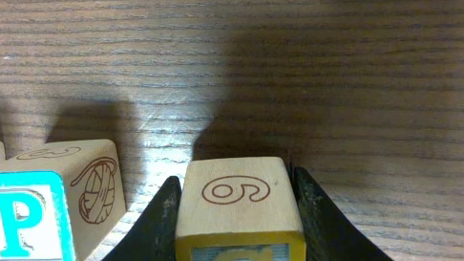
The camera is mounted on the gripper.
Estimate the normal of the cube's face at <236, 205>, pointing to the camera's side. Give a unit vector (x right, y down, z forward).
(-0.04, -0.88, -0.48)

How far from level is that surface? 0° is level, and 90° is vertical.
76 degrees.

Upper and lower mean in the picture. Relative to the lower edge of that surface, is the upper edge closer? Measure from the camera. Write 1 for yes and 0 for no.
0

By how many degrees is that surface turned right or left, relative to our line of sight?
3 degrees left.

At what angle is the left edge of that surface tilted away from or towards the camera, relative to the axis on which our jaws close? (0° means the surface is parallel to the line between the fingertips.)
3 degrees away.

